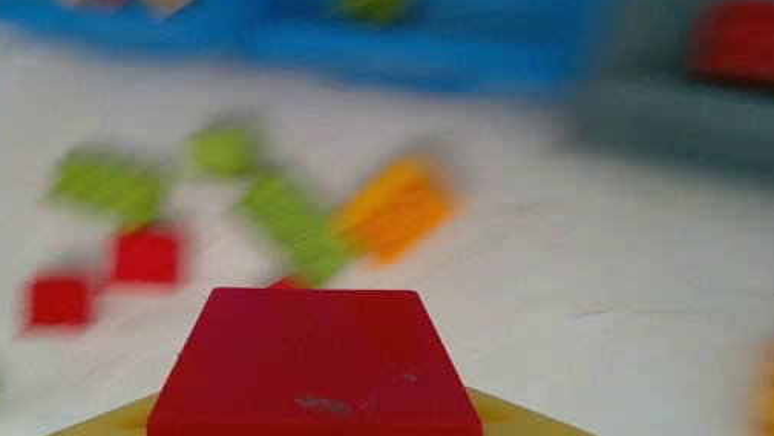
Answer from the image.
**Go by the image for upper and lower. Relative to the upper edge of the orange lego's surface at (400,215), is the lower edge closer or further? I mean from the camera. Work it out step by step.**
Normal (right, down, forward): [0.22, 0.36, -0.91]
Result: Further

